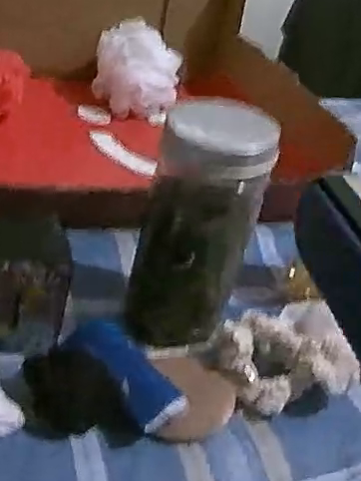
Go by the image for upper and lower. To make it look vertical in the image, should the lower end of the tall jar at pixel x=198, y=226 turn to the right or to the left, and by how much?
turn it 18 deg to the right
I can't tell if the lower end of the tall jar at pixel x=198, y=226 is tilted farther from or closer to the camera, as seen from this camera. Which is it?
farther from the camera
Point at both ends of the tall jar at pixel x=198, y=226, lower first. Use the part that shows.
x=154, y=347 and x=235, y=102
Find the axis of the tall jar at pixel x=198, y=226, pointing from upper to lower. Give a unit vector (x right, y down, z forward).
(-0.25, 0.81, 0.53)
